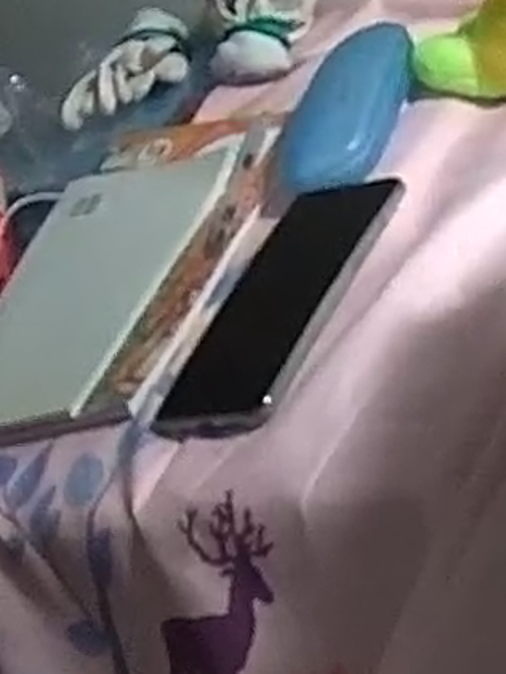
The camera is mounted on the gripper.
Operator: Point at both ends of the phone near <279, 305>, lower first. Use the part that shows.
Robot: <188, 450> and <378, 165>
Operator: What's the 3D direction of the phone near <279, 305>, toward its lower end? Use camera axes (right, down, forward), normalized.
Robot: x=-0.47, y=0.72, z=-0.52
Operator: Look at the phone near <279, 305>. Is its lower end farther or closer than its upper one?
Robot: closer
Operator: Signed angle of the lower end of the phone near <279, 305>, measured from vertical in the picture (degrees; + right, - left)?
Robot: -34
